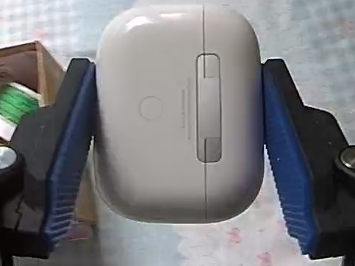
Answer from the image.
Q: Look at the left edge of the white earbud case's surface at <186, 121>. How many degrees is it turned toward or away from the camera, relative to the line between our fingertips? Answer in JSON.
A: {"direction": "away", "degrees": 3}
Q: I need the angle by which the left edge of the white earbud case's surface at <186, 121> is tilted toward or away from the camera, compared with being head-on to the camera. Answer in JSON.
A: {"direction": "away", "degrees": 2}
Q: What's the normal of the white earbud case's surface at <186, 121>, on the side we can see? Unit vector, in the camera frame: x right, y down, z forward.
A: x=-0.05, y=0.02, z=-1.00
